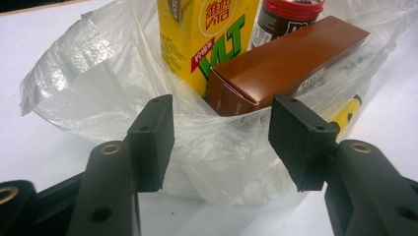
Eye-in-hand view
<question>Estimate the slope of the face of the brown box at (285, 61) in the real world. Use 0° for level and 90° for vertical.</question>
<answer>1°</answer>
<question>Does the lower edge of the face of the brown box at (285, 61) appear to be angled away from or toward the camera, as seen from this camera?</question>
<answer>toward</answer>
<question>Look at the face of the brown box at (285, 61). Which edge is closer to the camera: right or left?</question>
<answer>left</answer>
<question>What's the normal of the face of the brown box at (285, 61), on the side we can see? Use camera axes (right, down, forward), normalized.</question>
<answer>[0.08, -0.63, -0.77]</answer>
